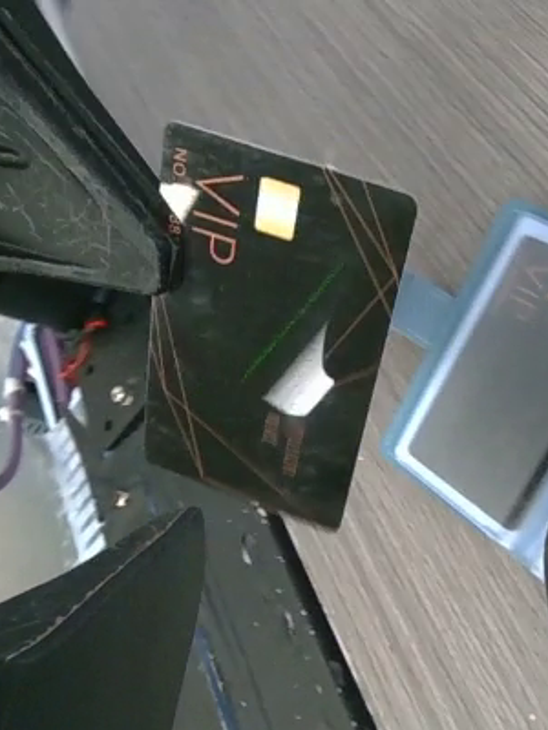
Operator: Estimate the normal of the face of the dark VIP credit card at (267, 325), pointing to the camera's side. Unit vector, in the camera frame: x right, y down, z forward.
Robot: x=-0.39, y=0.33, z=-0.86
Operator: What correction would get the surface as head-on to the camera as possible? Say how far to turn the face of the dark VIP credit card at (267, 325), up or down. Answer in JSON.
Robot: {"turn": "up", "degrees": 19}
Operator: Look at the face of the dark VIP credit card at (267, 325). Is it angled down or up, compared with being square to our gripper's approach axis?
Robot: Up
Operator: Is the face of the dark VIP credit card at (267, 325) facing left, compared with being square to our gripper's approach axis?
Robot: Yes
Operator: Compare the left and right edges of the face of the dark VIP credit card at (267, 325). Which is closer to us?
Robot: Right
